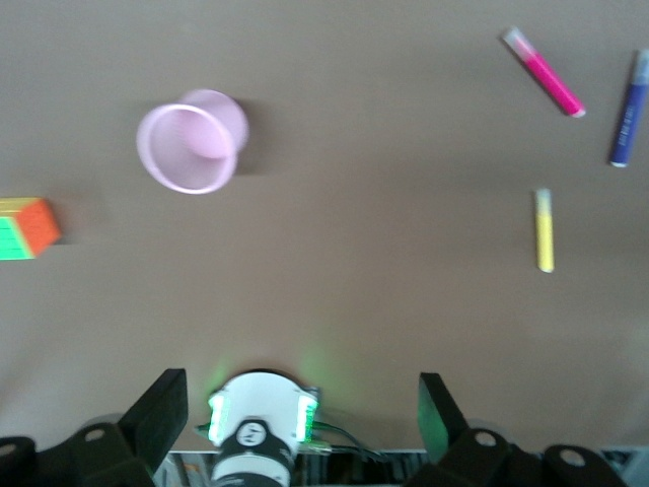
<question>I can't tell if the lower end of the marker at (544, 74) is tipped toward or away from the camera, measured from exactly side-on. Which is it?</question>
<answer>away from the camera</answer>
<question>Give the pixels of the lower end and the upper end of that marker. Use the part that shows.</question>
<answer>(581, 116) and (508, 31)</answer>
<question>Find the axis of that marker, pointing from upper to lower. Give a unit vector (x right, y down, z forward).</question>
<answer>x=0.77, y=0.56, z=0.29</answer>
